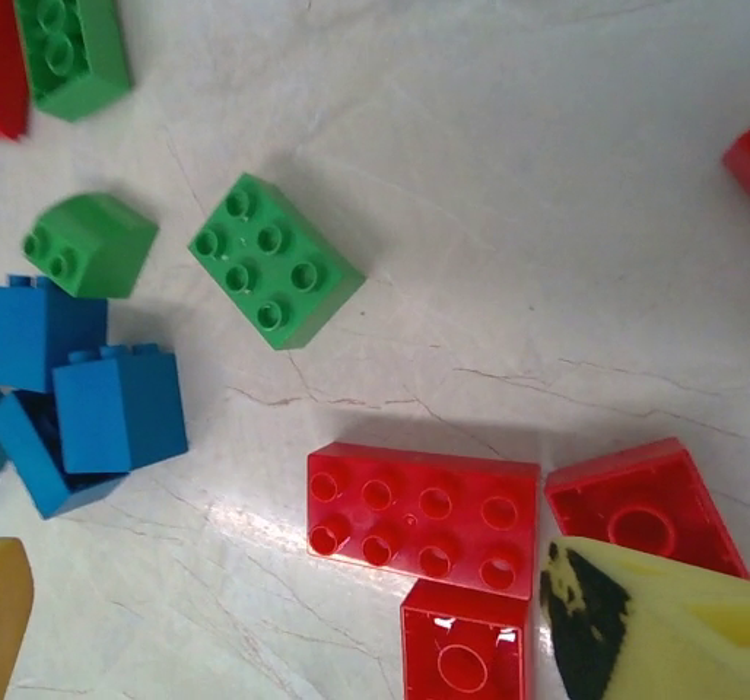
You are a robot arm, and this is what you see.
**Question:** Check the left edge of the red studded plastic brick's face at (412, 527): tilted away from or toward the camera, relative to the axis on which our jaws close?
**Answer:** Away from the camera

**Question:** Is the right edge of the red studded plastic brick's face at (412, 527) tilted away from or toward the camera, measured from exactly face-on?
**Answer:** Toward the camera

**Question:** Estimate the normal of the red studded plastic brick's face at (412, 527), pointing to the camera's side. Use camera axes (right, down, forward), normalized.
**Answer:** [-0.34, 0.05, -0.94]

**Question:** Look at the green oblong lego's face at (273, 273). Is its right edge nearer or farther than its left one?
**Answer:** Nearer

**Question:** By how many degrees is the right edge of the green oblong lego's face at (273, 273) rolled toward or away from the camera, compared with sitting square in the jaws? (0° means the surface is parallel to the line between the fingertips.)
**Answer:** 27 deg toward the camera

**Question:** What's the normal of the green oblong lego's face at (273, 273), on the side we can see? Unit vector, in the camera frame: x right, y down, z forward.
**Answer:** [-0.31, 0.06, -0.95]

